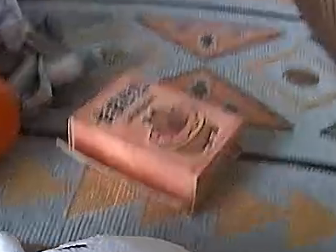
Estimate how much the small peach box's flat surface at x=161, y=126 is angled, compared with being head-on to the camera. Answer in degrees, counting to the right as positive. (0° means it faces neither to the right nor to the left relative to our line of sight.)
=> 5
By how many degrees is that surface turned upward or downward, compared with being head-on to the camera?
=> Up by 50°
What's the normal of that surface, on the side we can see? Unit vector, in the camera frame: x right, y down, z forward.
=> (0.06, -0.77, -0.64)
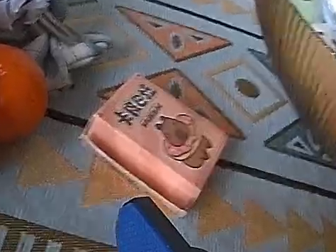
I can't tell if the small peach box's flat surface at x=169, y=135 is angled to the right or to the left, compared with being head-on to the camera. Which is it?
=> Right
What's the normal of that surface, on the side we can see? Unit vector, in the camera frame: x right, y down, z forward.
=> (0.42, -0.61, -0.68)
